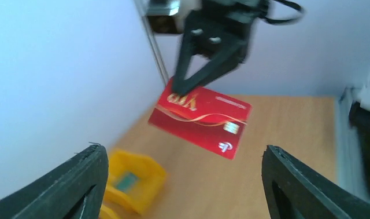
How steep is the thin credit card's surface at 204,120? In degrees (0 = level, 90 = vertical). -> 41 degrees
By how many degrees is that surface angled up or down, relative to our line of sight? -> 13 degrees up
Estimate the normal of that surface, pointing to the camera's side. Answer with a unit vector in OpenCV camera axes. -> [-0.13, -0.27, -0.95]
